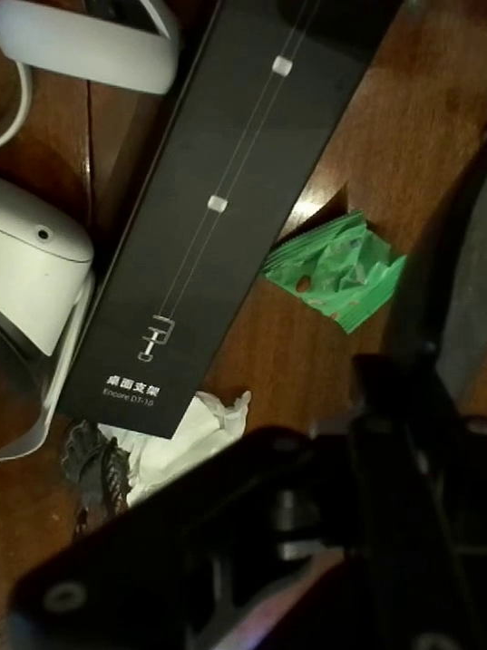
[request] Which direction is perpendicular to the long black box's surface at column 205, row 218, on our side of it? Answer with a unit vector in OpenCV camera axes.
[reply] (0.11, 0.52, -0.85)
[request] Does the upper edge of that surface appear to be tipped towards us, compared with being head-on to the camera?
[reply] Yep
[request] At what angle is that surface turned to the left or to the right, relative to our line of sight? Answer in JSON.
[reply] {"direction": "right", "degrees": 3}
